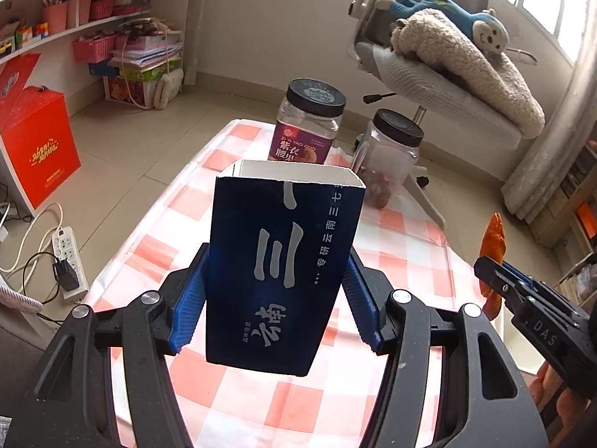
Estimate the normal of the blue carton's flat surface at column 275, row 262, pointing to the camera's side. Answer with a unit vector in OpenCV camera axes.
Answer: (0.07, 0.28, -0.96)
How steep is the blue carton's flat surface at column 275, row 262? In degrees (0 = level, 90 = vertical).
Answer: 56 degrees
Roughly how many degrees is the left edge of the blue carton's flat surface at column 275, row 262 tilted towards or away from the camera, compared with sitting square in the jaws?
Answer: Away from the camera by 2 degrees
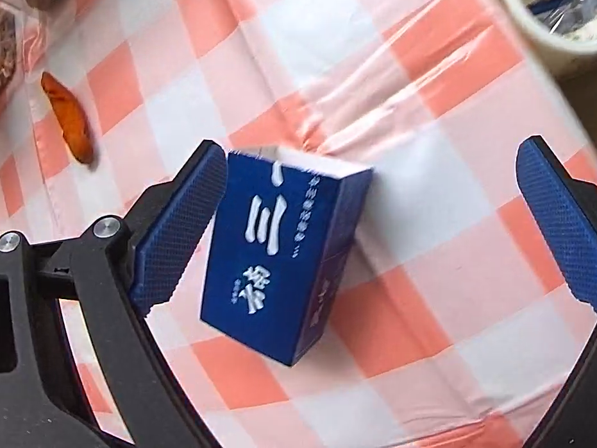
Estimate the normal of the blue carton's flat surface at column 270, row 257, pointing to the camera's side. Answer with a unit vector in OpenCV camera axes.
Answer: (-0.37, 0.20, -0.91)
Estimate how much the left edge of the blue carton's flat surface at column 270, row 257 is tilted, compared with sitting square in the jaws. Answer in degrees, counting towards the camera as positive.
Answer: -12
